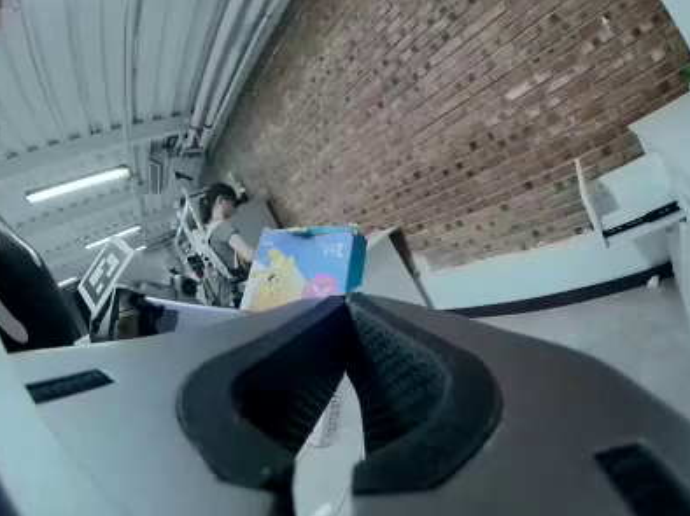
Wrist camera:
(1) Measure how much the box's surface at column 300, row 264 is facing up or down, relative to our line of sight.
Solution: 12° up
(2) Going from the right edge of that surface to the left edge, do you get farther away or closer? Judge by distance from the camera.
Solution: Farther away
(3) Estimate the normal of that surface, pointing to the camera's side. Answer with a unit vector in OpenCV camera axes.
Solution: (-0.38, -0.19, -0.90)
